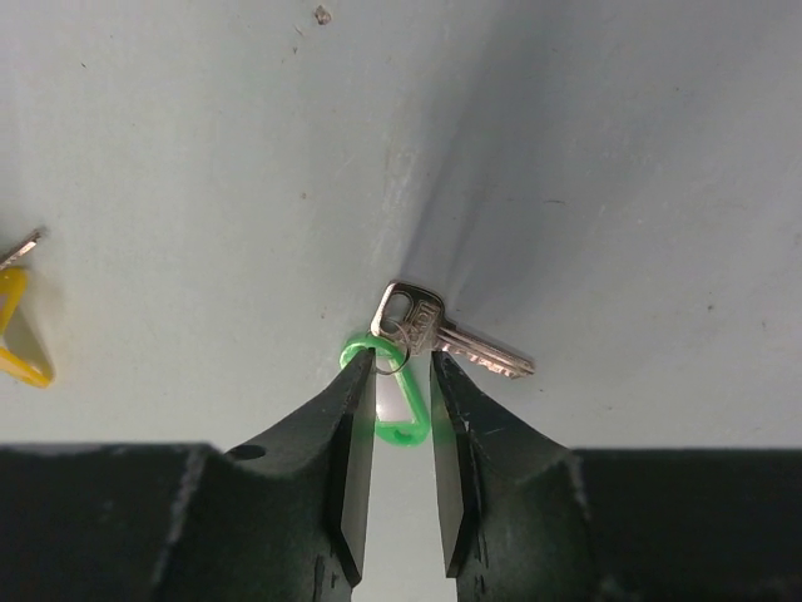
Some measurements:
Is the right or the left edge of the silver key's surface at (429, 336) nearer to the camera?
right
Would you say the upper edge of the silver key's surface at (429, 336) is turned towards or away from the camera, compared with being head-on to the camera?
towards
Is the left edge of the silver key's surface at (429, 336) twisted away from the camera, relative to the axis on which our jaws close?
yes
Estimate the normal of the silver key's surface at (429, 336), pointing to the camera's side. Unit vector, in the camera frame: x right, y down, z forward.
(-0.24, 0.50, -0.83)
